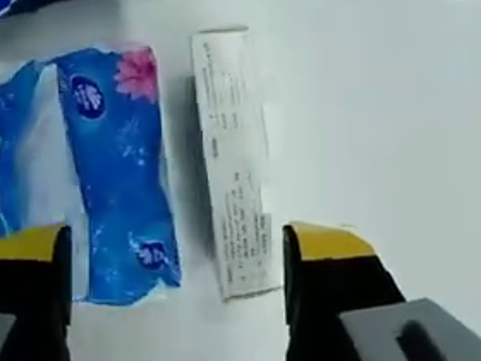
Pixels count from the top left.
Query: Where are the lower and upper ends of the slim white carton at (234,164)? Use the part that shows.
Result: (245,298) and (218,29)
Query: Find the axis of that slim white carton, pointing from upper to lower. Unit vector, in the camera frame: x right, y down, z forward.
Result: [0.11, 0.99, 0.07]
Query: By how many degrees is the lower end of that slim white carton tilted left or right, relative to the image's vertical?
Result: 6 degrees right
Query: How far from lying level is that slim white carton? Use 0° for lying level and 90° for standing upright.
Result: 0 degrees
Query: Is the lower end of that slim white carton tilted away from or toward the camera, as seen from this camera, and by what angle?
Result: 1 degree away
